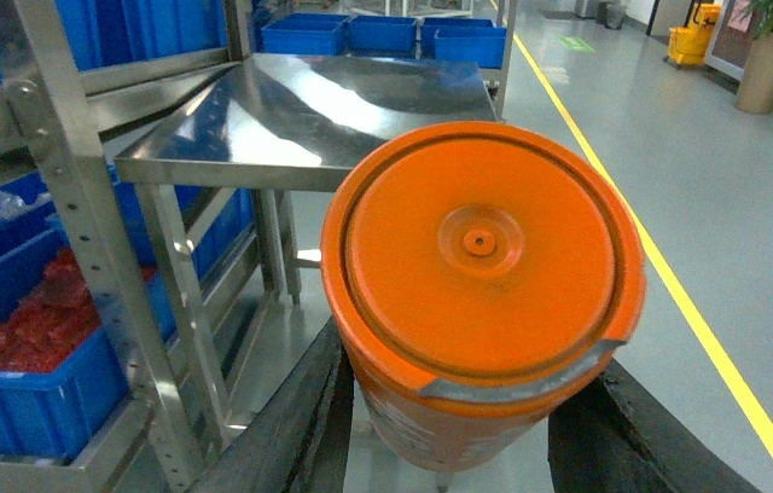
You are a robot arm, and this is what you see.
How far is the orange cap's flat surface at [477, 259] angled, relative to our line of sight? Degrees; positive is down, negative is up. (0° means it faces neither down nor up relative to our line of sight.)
-15
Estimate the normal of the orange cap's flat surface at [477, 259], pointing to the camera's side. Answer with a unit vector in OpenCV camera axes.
(-0.04, -0.29, -0.96)
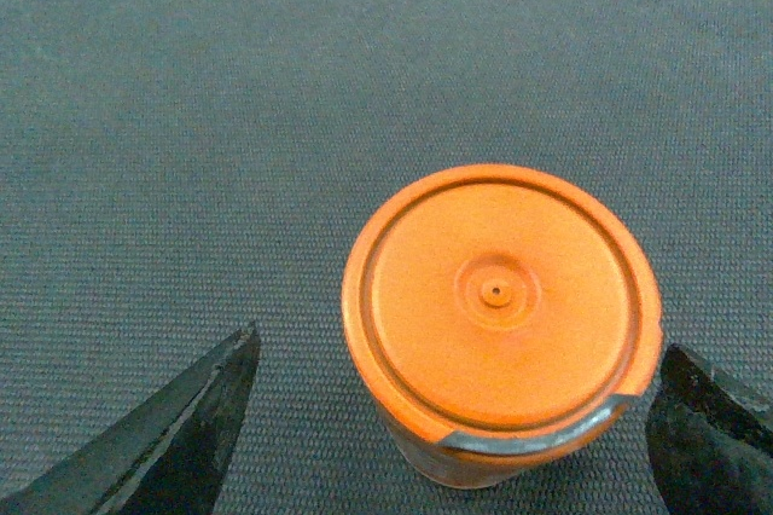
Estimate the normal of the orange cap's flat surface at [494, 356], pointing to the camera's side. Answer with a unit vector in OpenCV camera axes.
(-0.05, -0.41, -0.91)
